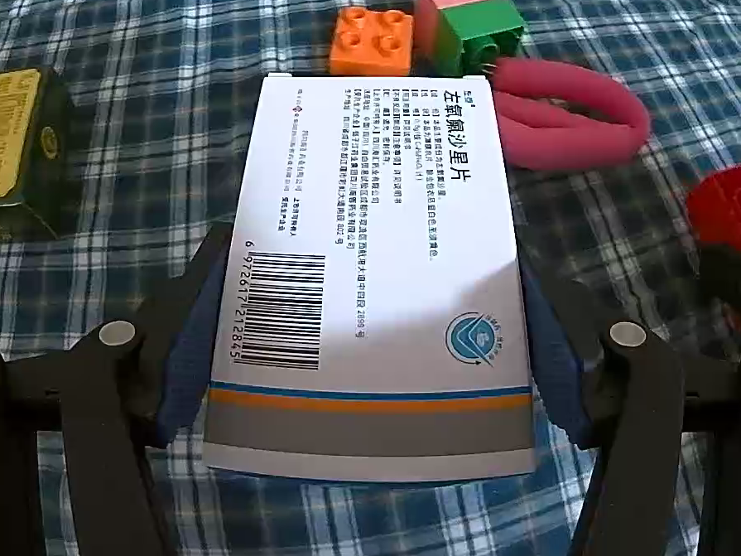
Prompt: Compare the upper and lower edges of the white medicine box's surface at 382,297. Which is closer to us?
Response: lower

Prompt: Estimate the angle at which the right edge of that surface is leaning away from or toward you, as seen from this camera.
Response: 2° away

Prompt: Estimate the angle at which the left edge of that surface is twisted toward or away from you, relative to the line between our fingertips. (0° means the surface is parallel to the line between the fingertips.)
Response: 1° away

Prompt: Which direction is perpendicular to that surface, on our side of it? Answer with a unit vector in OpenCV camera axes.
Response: [0.00, -0.35, -0.94]

